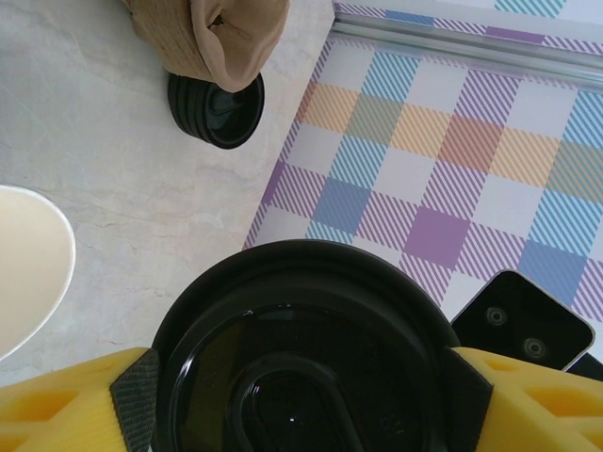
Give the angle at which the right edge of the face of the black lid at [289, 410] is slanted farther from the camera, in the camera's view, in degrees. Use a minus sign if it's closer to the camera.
-6
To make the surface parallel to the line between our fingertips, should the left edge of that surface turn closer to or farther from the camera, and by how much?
turn it closer to the camera by 4°
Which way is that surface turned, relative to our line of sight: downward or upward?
downward
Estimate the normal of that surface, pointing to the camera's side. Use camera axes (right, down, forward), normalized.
x=-0.06, y=0.08, z=-1.00
